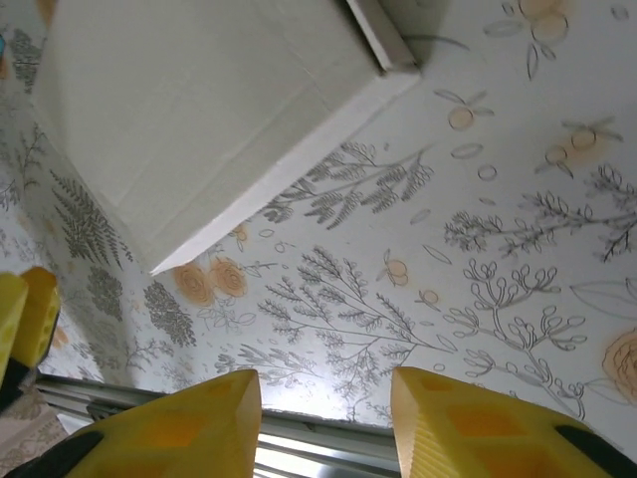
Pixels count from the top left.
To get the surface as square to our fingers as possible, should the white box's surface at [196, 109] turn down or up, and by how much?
0 degrees
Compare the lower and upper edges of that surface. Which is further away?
the lower edge
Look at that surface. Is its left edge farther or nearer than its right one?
farther
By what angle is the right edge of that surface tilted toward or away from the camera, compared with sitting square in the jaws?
toward the camera by 30 degrees
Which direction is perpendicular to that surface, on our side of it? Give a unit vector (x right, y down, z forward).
[-0.50, 0.37, -0.78]
